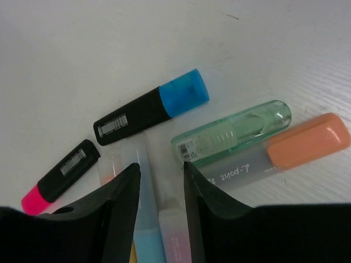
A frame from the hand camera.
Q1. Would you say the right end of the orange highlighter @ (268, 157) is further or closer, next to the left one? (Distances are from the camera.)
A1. closer

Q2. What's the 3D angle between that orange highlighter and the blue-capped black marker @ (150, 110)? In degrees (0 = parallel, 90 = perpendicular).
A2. 8 degrees

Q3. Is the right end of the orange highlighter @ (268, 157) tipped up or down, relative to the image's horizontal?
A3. up

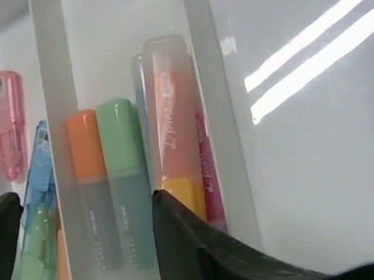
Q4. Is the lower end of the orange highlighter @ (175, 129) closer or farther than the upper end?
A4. closer

